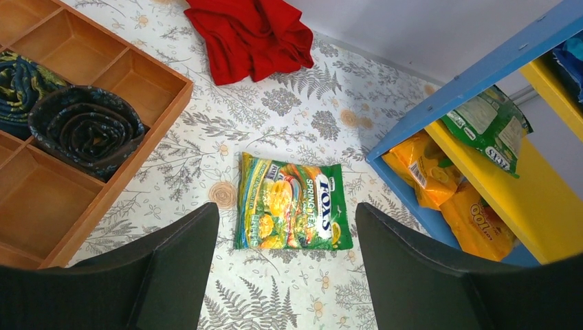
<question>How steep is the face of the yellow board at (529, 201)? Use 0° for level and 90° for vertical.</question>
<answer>1°</answer>
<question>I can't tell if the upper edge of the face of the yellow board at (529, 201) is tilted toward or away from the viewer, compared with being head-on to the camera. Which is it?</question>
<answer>away</answer>
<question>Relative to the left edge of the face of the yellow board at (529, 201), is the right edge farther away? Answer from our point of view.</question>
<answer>yes</answer>
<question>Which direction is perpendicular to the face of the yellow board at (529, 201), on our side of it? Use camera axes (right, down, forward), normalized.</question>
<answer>x=0.40, y=-0.38, z=-0.83</answer>
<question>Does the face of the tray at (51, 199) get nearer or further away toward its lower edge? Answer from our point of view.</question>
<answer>nearer</answer>
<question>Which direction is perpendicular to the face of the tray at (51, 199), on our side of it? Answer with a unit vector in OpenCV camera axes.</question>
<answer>x=0.41, y=-0.38, z=-0.83</answer>
